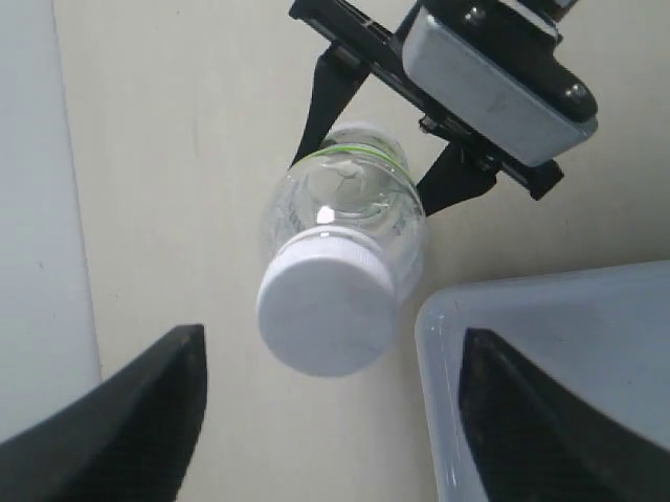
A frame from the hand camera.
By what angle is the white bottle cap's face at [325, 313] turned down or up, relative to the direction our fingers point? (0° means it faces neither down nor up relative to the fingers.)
Up by 2 degrees.
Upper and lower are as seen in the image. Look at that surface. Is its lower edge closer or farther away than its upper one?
Farther away.
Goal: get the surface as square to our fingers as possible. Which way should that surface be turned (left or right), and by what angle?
Turn it right by 3 degrees.
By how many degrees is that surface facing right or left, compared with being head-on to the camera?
Left by 5 degrees.
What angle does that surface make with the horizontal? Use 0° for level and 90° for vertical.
30 degrees.
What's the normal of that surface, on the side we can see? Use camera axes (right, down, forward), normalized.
(-0.05, 0.35, -0.93)
